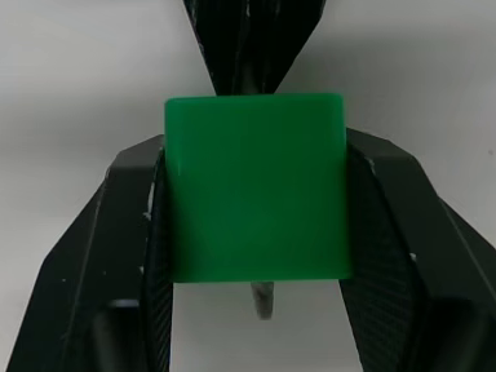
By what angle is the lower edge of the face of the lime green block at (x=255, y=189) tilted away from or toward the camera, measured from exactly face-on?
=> Away by 3 degrees
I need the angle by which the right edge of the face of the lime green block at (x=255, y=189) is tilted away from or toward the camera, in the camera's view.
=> Away by 4 degrees
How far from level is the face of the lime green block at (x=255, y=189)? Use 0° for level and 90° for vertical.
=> 2 degrees
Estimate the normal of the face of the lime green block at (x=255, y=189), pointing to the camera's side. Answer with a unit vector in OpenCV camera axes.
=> [0.06, 0.05, -1.00]
